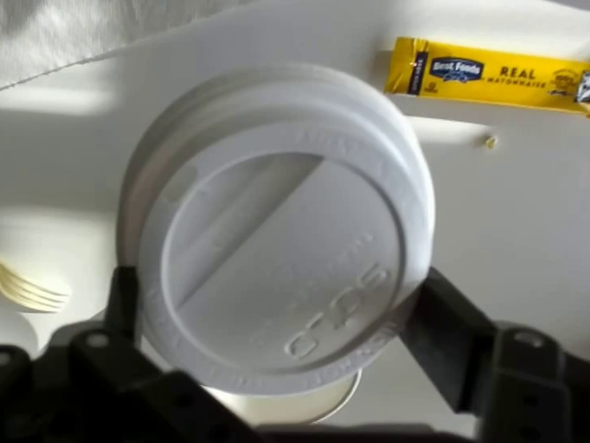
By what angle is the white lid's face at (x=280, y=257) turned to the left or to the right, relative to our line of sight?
right by 9°

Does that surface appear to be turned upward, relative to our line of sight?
no

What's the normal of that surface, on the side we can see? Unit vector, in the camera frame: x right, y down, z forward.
[0.17, 0.34, -0.93]

